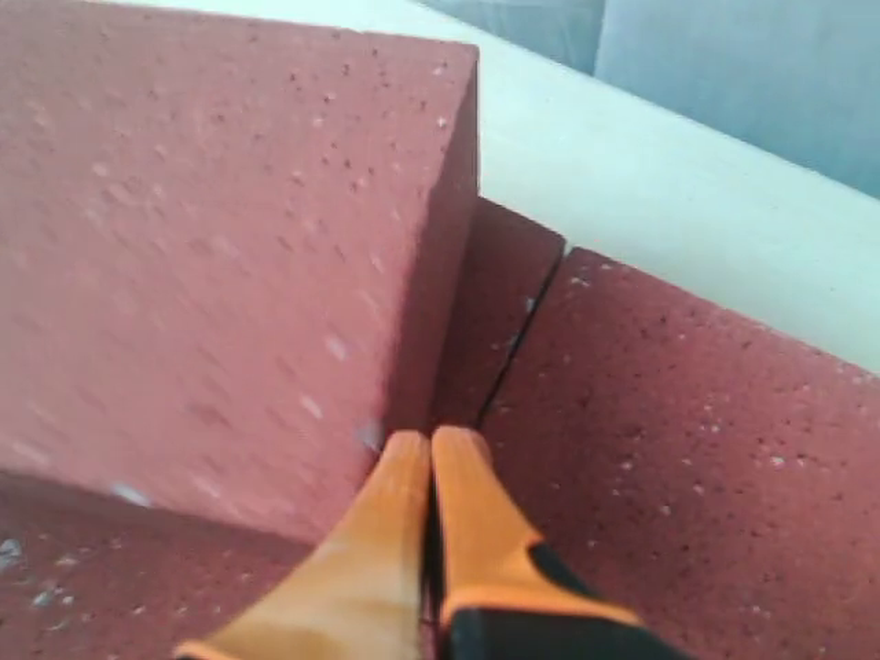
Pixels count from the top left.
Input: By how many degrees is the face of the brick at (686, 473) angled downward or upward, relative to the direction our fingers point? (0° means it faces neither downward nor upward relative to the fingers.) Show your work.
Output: Normal (right, down, forward): [-0.11, -0.19, -0.98]
Fingers: [-0.01, -0.39, 0.92]
Result: 34° up.
